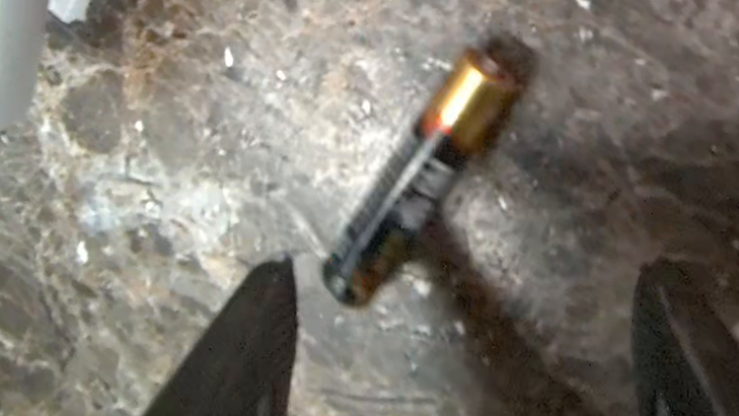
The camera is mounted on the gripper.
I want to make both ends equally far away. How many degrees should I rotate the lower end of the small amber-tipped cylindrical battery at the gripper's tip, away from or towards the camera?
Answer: turn it towards the camera by 28 degrees
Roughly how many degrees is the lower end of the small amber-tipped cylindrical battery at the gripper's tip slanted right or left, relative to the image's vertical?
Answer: left by 35 degrees
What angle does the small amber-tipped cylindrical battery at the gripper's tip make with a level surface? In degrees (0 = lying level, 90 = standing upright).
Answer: 2 degrees
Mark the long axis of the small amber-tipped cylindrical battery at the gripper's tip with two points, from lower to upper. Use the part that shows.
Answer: column 335, row 297 and column 502, row 59
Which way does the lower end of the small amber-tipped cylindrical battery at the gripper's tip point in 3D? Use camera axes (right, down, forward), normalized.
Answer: (-0.53, 0.67, 0.52)
